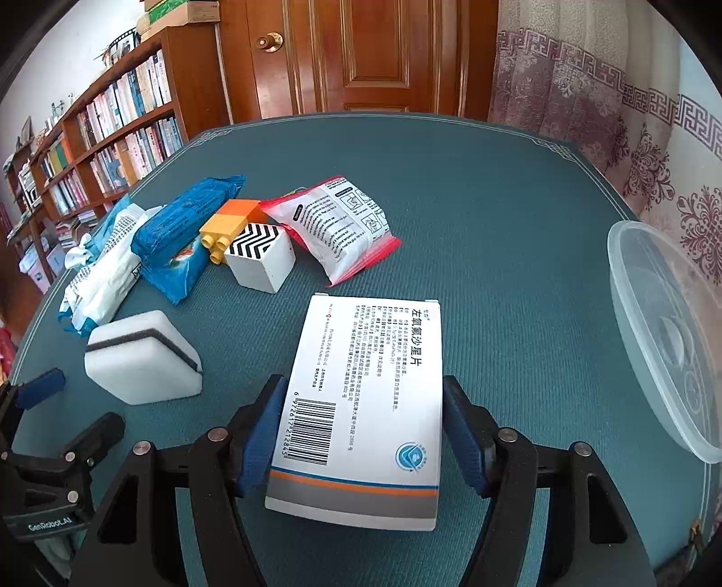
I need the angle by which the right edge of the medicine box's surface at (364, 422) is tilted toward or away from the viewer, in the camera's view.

2° toward

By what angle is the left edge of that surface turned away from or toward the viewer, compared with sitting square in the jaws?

3° away

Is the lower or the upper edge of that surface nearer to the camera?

lower

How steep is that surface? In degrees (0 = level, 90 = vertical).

1°

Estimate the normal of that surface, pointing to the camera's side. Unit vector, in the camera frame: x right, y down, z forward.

x=-0.05, y=-0.63, z=-0.77

